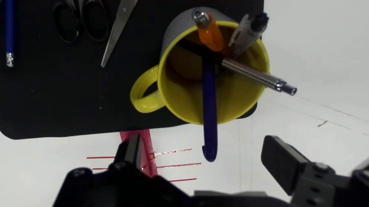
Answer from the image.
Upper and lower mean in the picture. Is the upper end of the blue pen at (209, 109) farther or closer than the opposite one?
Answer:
farther
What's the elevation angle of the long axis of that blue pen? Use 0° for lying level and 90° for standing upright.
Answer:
53 deg
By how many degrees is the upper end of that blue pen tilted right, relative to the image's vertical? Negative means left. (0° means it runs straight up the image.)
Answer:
-2
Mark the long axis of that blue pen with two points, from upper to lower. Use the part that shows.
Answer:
(208, 57) and (211, 161)
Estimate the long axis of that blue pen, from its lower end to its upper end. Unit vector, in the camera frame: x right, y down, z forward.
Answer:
x=0.01, y=-0.91, z=0.41
